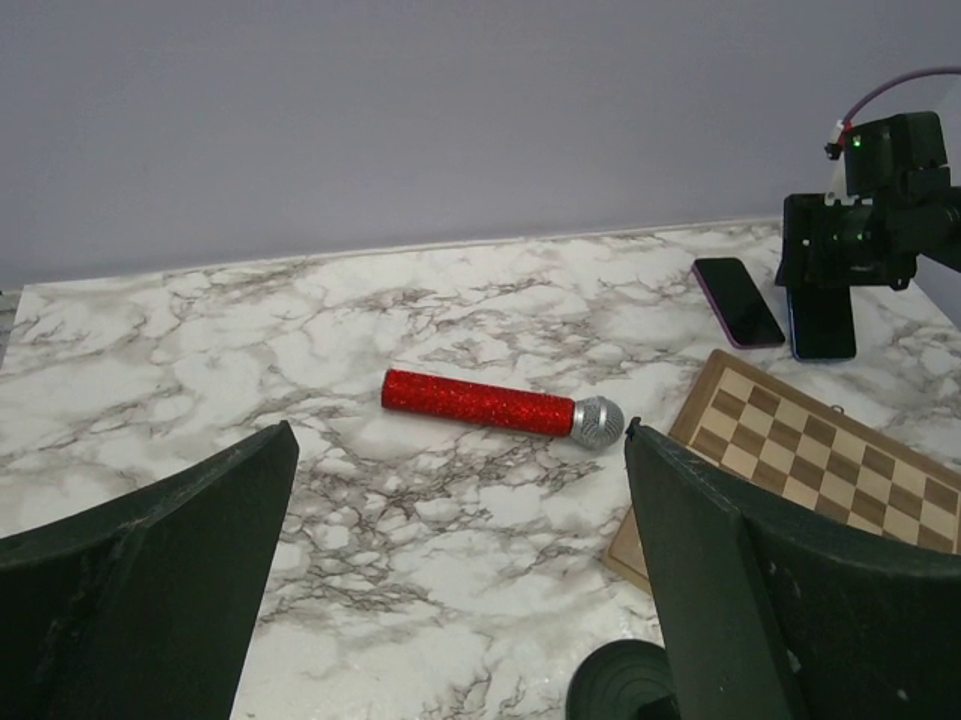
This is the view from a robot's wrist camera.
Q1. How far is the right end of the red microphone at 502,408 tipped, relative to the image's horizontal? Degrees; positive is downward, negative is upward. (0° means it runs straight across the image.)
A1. 10

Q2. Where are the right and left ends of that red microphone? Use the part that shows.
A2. 623,428 and 382,388

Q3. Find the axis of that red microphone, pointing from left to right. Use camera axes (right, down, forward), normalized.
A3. [0.99, 0.16, -0.04]

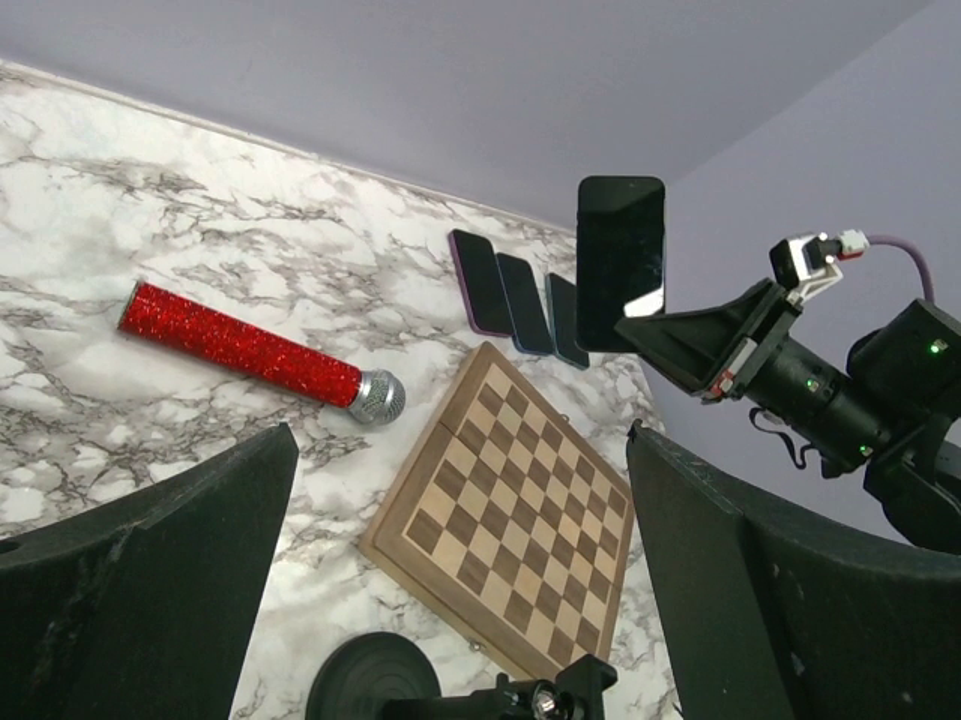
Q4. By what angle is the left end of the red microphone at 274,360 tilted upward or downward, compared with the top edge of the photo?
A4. 20 degrees up

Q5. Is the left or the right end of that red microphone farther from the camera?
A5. right

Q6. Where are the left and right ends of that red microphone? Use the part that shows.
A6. 127,305 and 403,407

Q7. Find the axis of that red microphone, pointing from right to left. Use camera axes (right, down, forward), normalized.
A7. [-0.79, -0.35, -0.51]

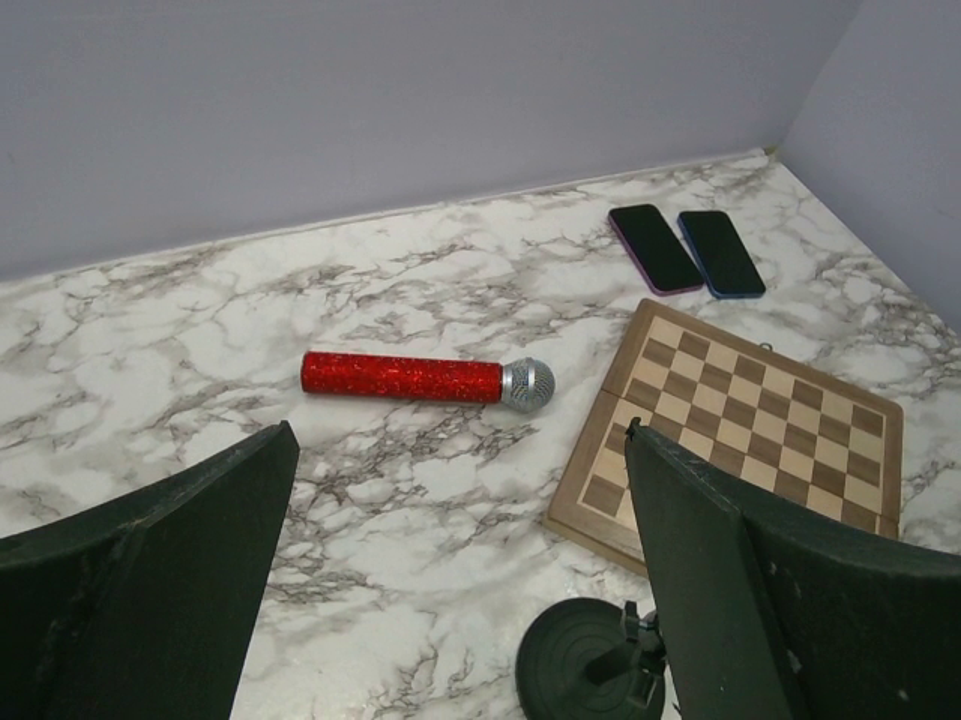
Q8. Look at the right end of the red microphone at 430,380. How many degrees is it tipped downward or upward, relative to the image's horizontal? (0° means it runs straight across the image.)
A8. 4 degrees down

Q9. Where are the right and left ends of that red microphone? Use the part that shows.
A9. 554,388 and 301,371

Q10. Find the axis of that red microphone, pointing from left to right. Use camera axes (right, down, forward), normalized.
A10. [1.00, 0.07, 0.03]

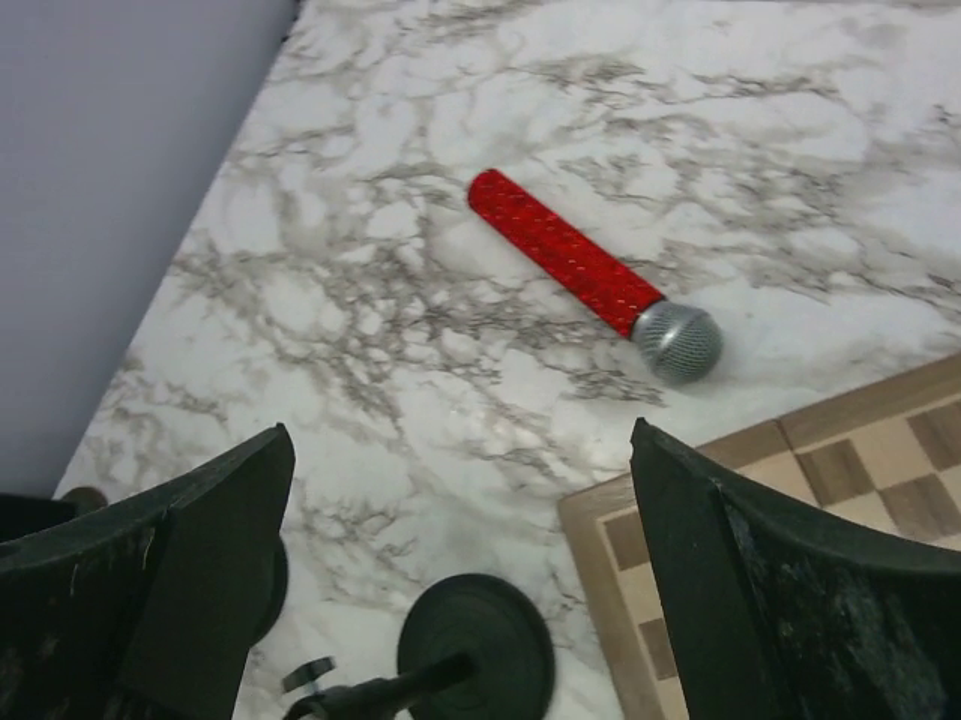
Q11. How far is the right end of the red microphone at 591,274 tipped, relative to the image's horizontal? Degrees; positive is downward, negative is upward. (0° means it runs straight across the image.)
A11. 39

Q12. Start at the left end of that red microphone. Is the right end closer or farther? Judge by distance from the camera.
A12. closer

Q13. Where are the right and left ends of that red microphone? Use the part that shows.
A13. 709,370 and 474,179

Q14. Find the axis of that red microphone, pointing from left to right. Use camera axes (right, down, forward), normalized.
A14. [0.57, 0.62, -0.54]

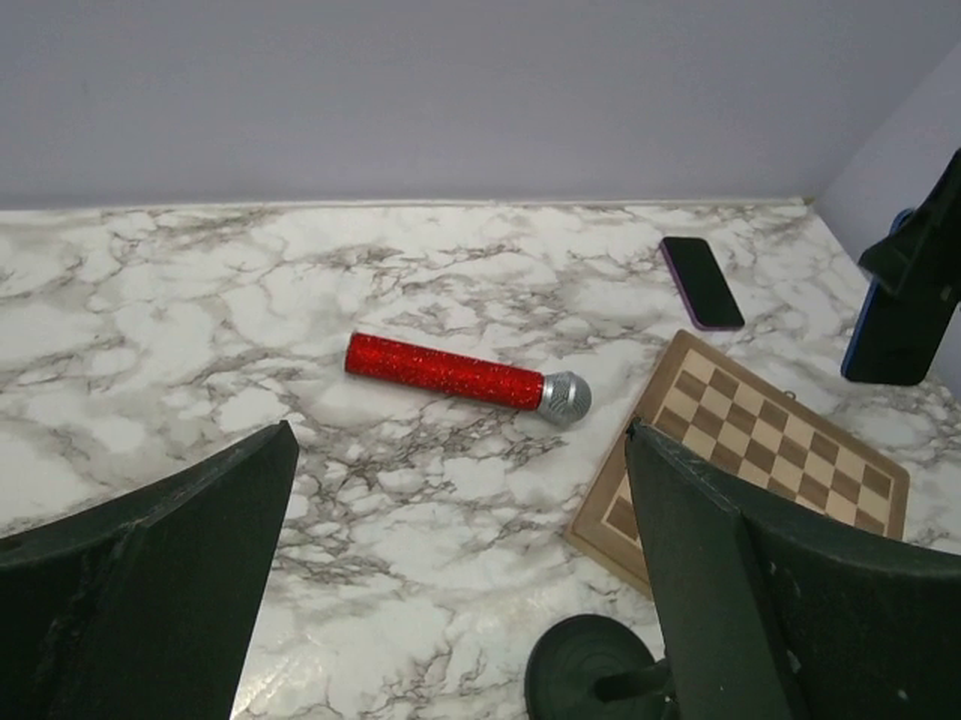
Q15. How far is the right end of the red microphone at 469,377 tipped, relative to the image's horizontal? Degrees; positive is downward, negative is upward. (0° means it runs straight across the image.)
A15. 14

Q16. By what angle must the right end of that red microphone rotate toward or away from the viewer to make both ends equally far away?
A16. turn it 4 degrees toward the viewer

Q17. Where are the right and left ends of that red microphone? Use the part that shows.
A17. 589,406 and 347,348

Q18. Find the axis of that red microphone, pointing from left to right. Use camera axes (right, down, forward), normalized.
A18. [0.97, 0.24, 0.08]

